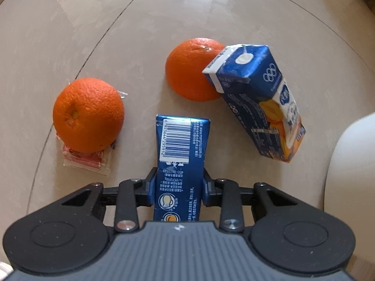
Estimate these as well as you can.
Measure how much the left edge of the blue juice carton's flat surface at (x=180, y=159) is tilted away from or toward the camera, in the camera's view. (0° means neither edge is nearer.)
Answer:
Toward the camera by 2 degrees
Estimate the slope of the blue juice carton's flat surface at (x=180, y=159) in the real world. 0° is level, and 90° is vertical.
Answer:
1 degree
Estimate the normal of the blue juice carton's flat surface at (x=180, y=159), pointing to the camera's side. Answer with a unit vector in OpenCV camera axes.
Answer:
(0.08, -0.08, -0.99)
